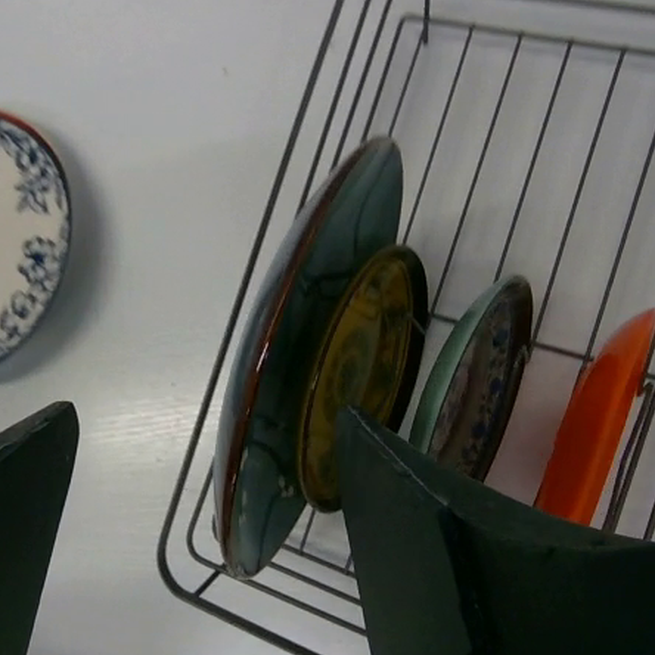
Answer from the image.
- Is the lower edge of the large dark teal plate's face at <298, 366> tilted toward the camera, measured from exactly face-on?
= no
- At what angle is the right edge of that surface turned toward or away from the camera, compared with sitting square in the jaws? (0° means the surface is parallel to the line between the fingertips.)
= 58 degrees away
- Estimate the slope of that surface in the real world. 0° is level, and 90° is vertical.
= 80 degrees
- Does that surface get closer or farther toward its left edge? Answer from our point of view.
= closer
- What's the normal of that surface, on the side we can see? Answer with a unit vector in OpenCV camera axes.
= x=0.91, y=0.29, z=-0.31
